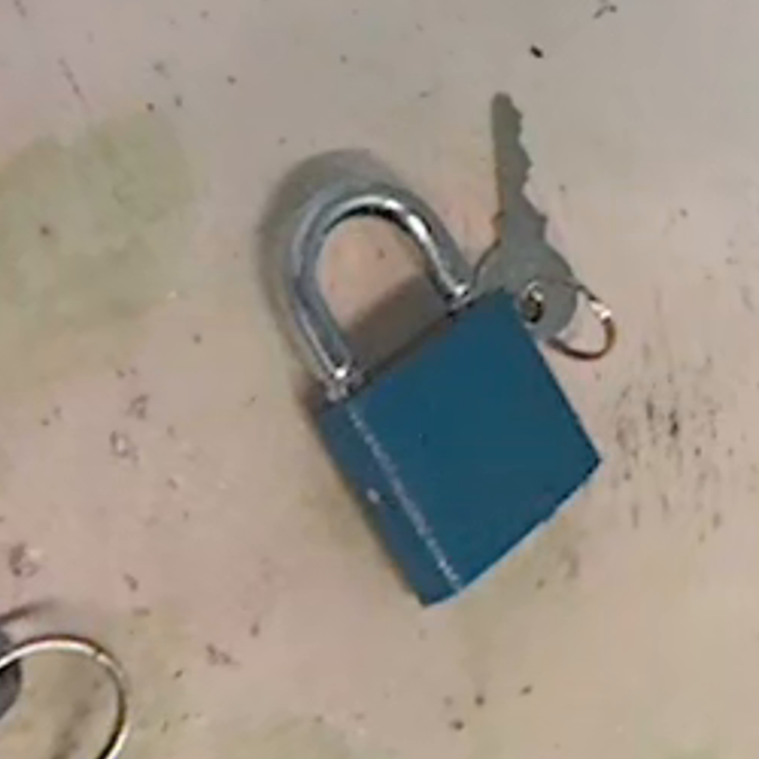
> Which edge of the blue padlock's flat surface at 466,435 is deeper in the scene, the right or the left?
The right edge
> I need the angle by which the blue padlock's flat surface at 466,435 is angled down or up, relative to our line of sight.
12 degrees up
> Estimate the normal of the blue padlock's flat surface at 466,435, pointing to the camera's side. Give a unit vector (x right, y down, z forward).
x=0.46, y=-0.19, z=-0.86
